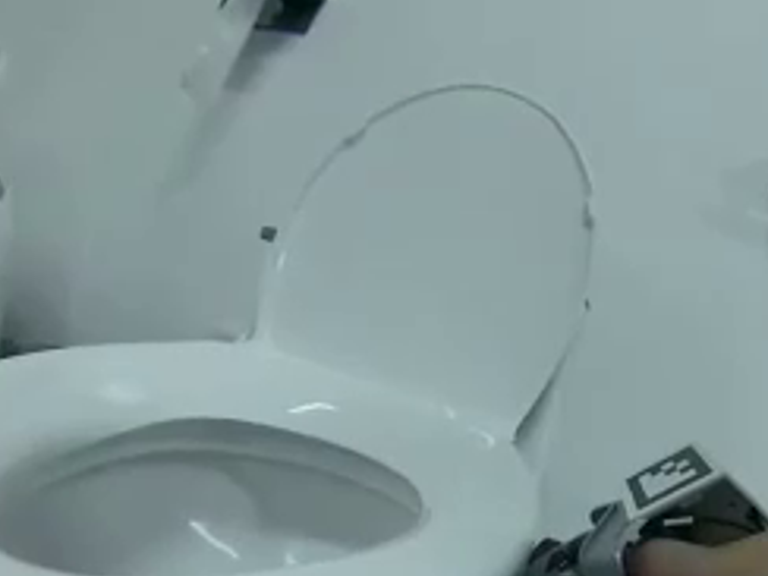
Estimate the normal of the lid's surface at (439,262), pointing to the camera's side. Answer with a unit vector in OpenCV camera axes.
[-0.18, -0.37, -0.91]
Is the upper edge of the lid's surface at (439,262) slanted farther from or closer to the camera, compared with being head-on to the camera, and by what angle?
25° farther from the camera
